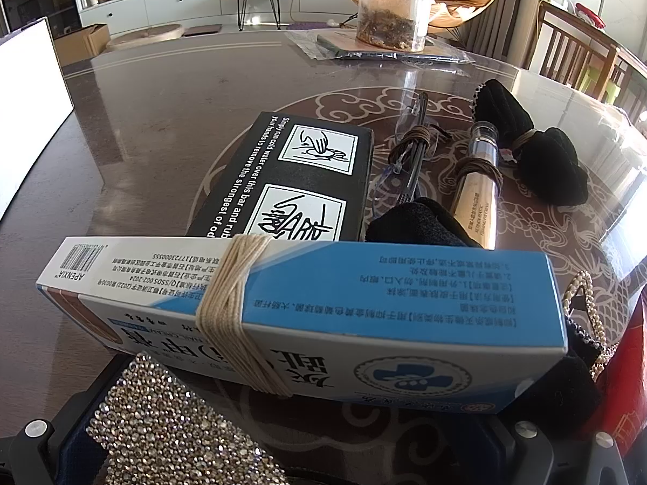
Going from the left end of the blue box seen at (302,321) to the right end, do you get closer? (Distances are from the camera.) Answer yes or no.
Yes
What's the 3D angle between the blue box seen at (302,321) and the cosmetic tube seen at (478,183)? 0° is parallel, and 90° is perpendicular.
77°
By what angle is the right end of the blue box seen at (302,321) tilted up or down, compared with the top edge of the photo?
Down by 7°
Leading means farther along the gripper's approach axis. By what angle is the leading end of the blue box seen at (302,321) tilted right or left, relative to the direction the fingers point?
Left by 71°
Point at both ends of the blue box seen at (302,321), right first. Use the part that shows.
(568,340) and (37,275)
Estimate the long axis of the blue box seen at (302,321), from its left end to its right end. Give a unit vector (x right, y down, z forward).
(0.98, 0.06, -0.18)
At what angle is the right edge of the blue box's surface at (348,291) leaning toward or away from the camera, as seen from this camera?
Toward by 4°
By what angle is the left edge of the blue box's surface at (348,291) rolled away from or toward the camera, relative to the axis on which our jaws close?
Away by 14°
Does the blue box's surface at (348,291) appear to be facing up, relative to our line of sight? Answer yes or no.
Yes
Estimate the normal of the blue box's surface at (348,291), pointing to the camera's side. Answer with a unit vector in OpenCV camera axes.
(-0.13, -0.65, -0.75)
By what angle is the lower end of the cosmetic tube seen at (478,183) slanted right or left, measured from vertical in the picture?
Left by 5°
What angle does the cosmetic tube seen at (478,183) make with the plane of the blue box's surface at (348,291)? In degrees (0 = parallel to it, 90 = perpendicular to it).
6°
